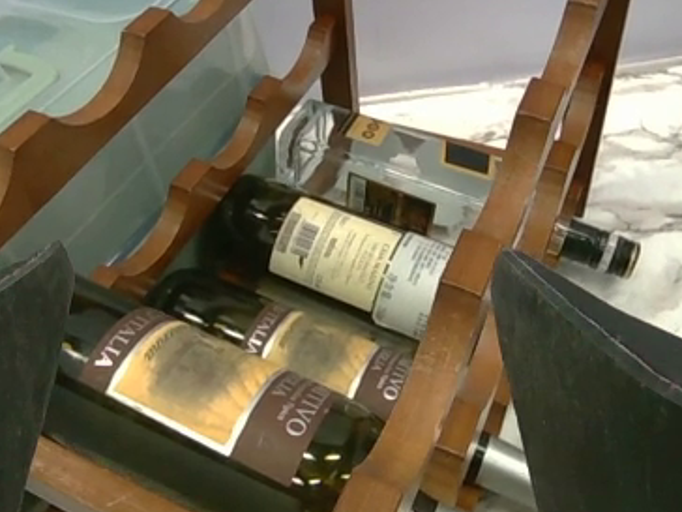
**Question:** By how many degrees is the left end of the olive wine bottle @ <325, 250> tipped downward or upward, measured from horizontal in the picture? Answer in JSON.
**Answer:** {"direction": "up", "degrees": 22}

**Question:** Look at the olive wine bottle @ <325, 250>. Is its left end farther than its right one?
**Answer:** Yes.

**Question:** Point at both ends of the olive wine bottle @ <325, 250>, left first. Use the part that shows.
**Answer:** <215, 206> and <437, 294>

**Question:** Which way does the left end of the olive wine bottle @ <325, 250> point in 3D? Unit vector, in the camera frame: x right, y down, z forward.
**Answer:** [-0.89, -0.35, 0.28]

